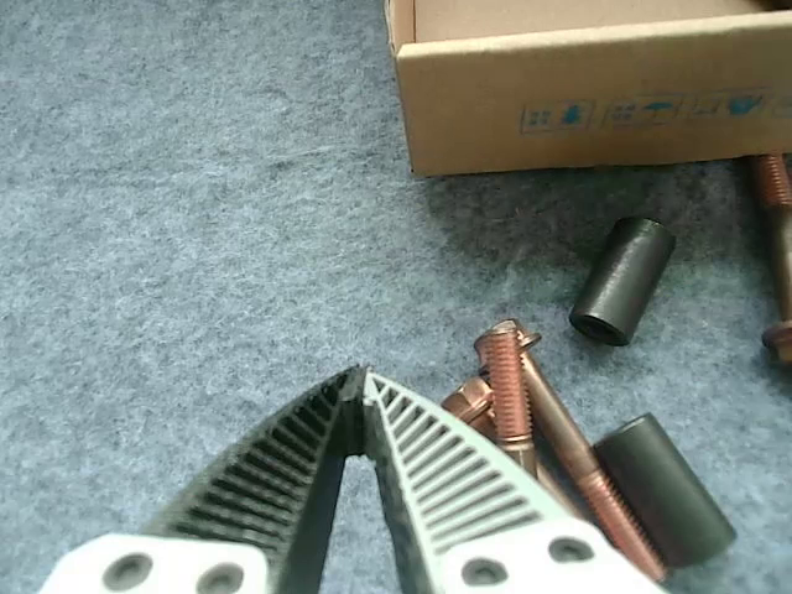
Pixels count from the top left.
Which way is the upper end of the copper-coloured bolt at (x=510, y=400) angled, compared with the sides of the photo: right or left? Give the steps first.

Ends: upper (x=499, y=328); lower (x=521, y=476)
Result: left

